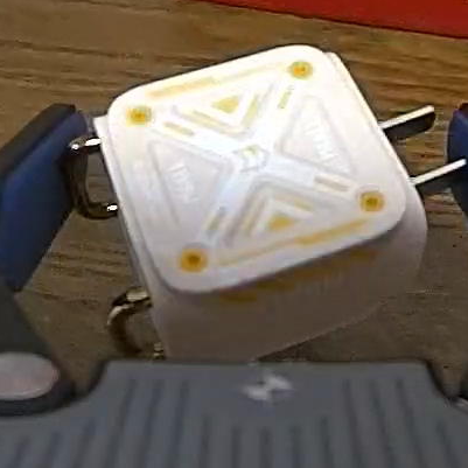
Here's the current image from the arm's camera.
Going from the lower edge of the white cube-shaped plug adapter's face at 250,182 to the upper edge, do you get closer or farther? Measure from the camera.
farther

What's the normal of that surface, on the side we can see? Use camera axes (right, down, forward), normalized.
[-0.07, -0.55, -0.83]

